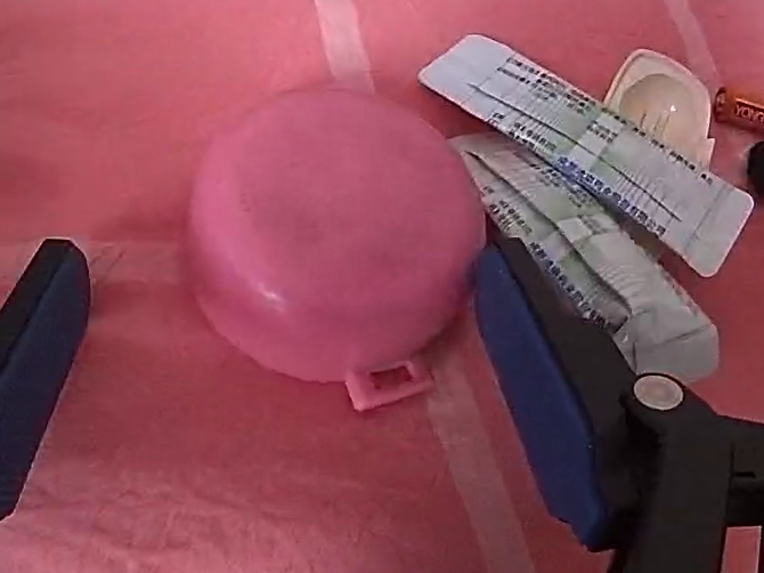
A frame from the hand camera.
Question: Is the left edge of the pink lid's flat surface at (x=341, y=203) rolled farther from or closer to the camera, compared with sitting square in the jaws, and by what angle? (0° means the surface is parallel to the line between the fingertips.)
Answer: Closer by 5°

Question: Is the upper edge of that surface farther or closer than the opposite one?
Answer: Farther

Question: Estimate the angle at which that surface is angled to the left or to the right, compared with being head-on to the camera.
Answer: Right by 11°

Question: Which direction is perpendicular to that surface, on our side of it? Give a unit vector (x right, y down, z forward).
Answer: [0.22, -0.38, -0.90]

